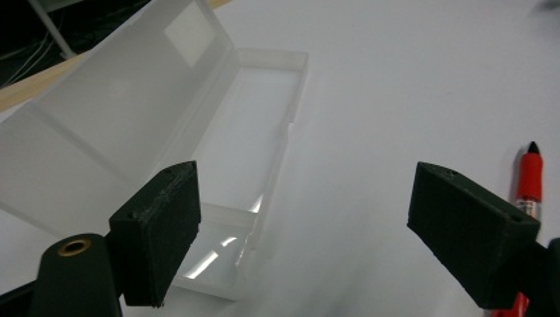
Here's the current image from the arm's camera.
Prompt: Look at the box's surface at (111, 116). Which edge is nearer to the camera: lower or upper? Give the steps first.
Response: Normal (right, down, forward): (0.89, -0.11, -0.44)
Result: Lower

